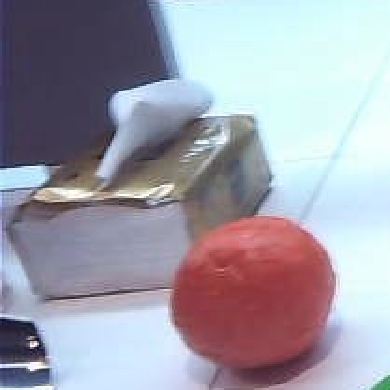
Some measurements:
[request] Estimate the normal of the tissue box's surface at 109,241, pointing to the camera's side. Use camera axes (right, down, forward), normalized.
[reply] x=-0.35, y=0.40, z=-0.85
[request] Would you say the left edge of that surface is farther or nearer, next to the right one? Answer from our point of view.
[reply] farther
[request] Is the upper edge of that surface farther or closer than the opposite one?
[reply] closer
